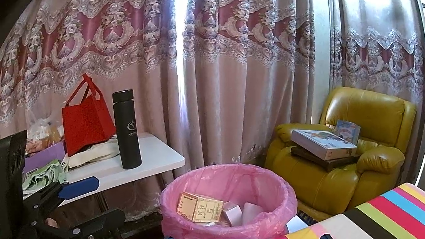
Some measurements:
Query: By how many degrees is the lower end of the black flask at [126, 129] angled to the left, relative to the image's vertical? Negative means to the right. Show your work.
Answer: Ends: lower [133, 168]; upper [122, 90]
Result: -8
